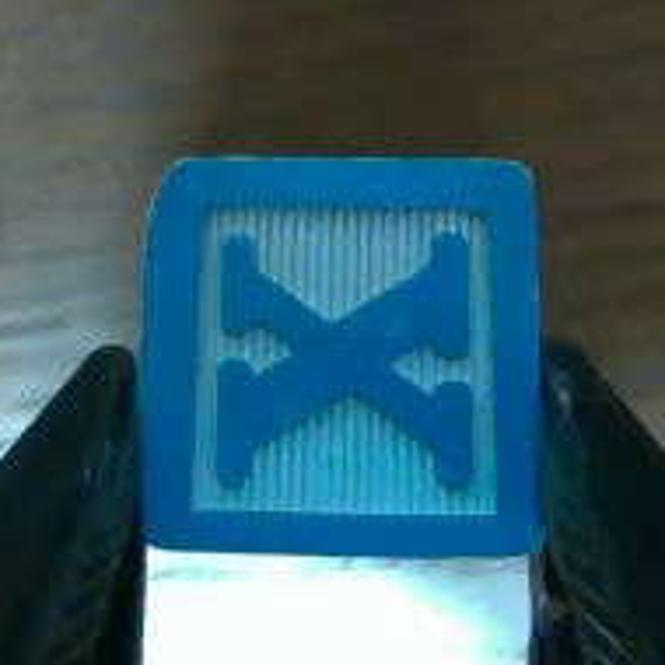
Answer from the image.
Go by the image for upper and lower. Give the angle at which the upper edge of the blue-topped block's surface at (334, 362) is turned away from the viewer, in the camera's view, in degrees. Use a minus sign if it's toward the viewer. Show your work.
Normal (right, down, forward): (-0.01, -0.08, -1.00)
Result: 3

